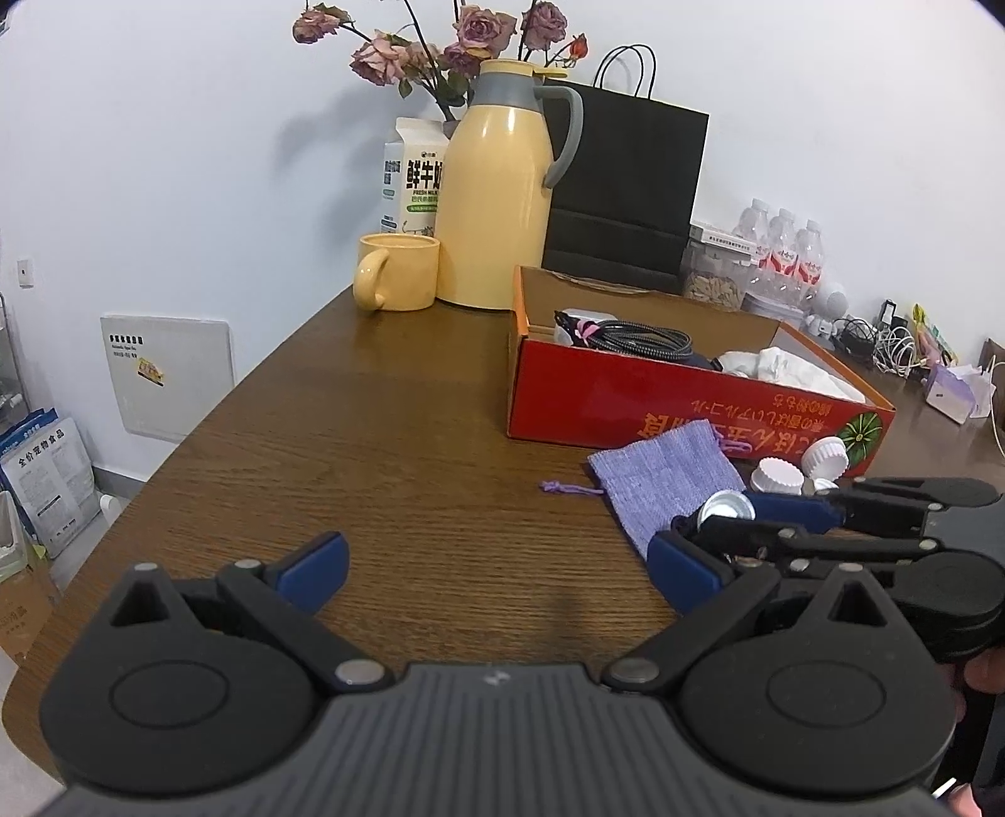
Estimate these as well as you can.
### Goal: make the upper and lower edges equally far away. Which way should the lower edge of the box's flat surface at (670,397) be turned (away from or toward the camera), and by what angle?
Turn it toward the camera by 32°.

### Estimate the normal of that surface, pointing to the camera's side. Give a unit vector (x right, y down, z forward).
x=-0.03, y=0.53, z=-0.85

